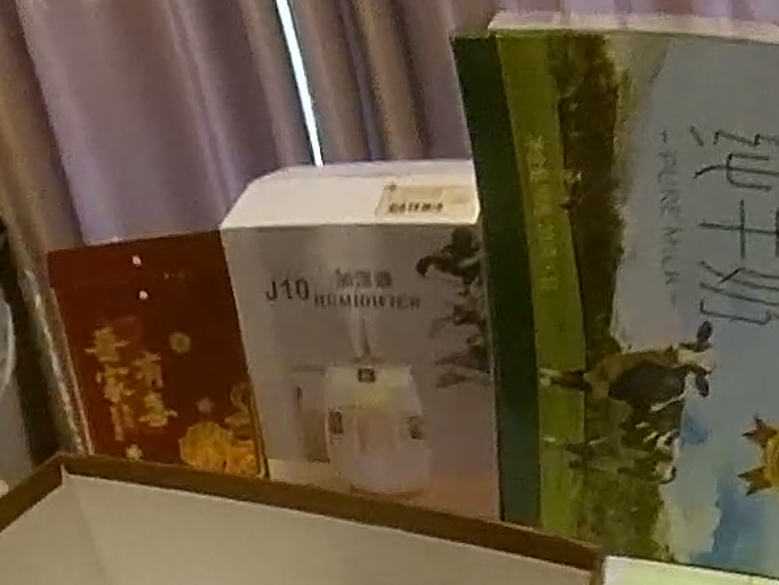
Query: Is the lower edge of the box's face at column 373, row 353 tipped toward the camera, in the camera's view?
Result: No.
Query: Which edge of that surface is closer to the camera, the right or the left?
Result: Right.
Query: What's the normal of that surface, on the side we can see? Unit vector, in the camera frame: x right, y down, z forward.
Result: [-0.21, 0.35, -0.91]
